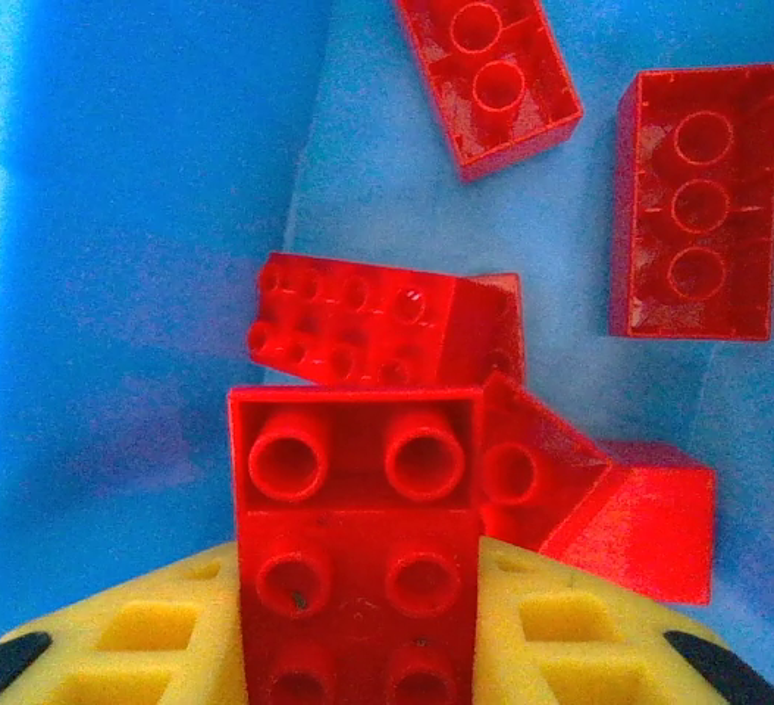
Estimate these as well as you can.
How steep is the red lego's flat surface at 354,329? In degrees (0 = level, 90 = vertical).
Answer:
25 degrees
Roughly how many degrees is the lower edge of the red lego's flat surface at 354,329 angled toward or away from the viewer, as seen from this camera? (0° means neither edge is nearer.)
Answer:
5 degrees toward
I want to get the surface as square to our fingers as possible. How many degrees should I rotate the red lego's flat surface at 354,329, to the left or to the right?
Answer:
turn it 39 degrees right
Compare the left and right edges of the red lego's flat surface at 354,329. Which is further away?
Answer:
left
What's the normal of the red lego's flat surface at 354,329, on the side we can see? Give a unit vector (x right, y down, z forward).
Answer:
x=-0.53, y=-0.03, z=-0.85
